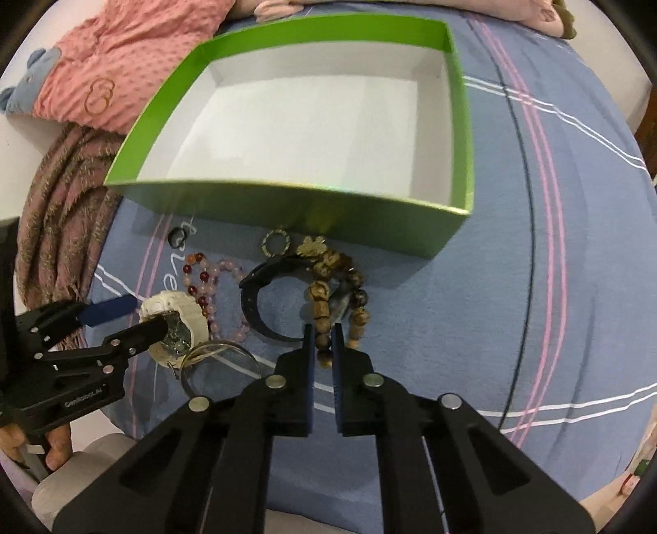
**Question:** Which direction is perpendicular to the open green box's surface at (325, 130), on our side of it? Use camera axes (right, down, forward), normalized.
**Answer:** [-0.19, -0.20, -0.96]

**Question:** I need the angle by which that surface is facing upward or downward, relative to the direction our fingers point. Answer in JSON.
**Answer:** {"direction": "up", "degrees": 26}

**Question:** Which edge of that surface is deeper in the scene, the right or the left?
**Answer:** The left edge.

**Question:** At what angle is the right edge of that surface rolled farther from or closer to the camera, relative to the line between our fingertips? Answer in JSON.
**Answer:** {"direction": "closer", "degrees": 12}

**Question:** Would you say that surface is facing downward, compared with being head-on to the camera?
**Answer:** Nope.

